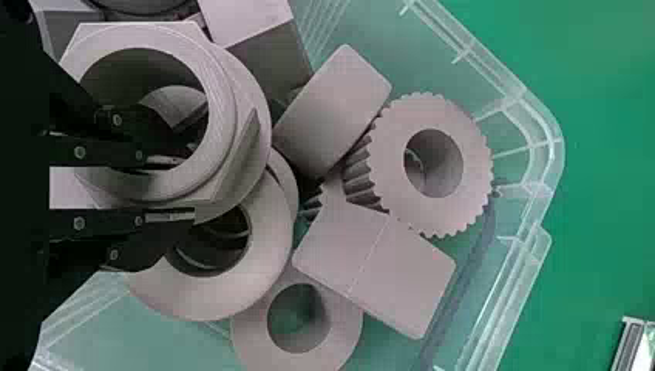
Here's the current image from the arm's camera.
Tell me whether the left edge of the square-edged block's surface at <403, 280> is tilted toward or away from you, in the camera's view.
toward
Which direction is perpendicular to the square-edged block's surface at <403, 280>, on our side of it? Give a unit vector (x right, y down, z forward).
(0.33, -0.16, -0.93)
